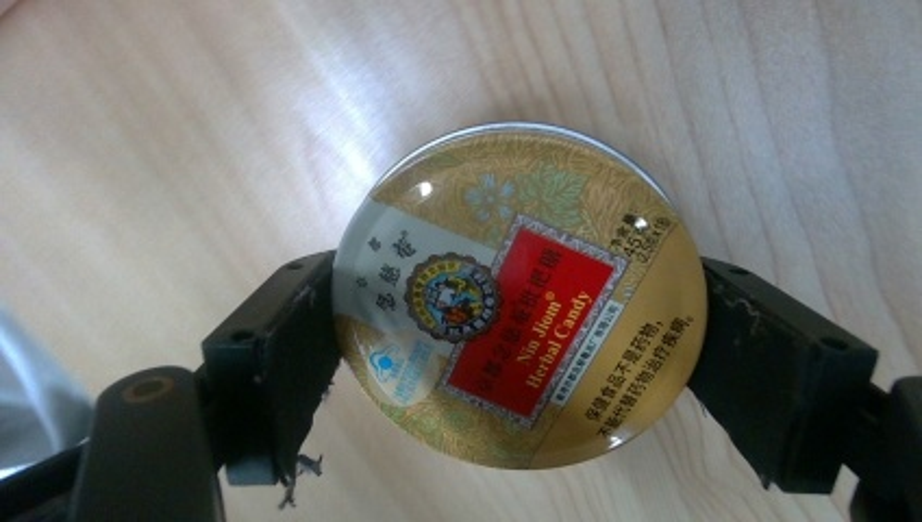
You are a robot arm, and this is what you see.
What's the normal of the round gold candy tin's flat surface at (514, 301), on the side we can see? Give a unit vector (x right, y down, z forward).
[-0.10, 0.31, -0.95]
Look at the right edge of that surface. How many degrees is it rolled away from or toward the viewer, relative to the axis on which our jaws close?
Toward the viewer by 6°
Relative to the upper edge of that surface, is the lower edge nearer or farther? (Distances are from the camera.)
Farther
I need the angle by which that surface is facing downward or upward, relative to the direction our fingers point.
Downward by 1°
